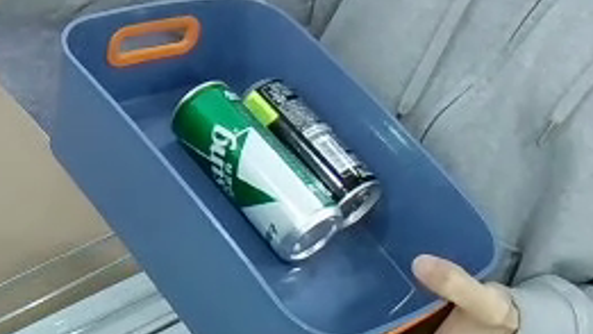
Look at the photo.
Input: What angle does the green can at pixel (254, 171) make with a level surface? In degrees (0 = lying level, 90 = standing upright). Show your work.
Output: Ends: upper (184, 96); lower (322, 247)
Axis, lower to upper (right, down, forward): [-0.63, -0.70, 0.33]
Up: [0.29, -0.70, -0.65]
Result: 5°.
